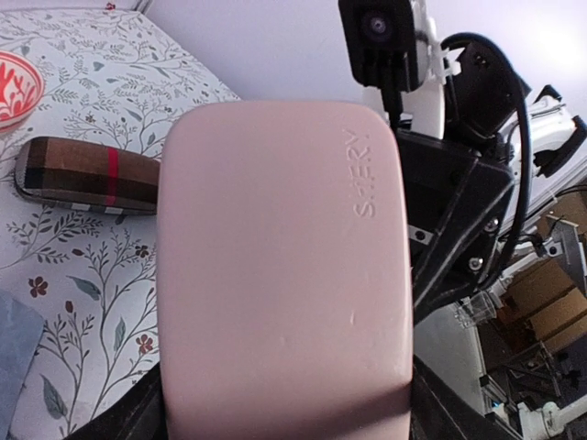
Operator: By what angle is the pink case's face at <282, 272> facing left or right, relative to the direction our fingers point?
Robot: right by 6 deg
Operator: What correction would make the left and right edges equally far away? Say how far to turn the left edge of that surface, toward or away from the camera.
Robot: turn it away from the camera by 2 deg
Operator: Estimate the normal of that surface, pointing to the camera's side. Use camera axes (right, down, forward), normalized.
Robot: [0.08, -0.19, -0.98]
